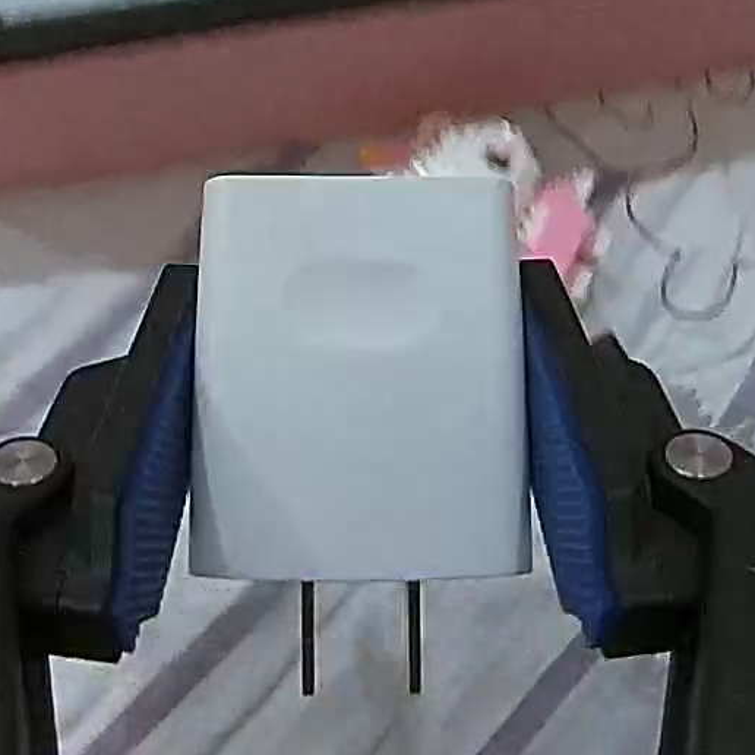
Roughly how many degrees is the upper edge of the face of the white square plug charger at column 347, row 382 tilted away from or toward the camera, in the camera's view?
6 degrees away
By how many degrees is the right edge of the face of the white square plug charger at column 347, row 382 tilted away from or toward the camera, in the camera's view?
2 degrees toward
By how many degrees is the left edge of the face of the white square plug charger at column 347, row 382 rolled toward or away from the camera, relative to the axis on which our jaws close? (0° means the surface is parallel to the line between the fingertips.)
3 degrees away
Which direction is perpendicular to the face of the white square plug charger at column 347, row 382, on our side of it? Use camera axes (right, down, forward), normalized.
[-0.01, -0.11, -0.99]
